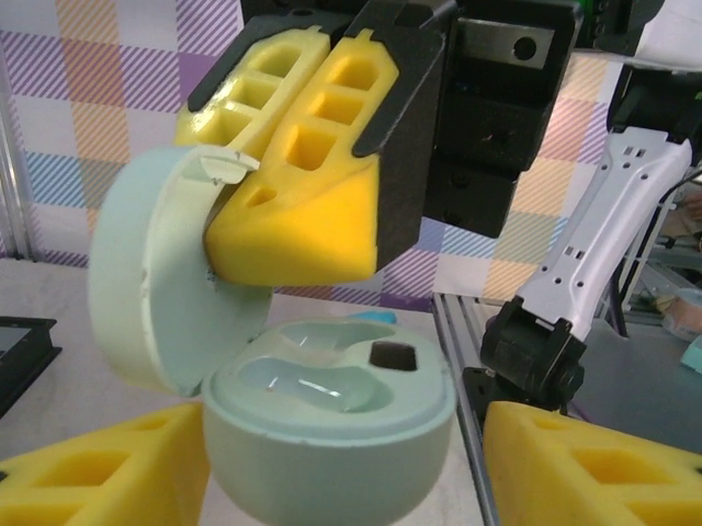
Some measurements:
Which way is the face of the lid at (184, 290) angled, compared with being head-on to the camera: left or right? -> right
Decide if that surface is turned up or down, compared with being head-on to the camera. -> down
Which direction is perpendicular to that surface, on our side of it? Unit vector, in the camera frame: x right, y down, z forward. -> x=0.97, y=0.08, z=-0.22
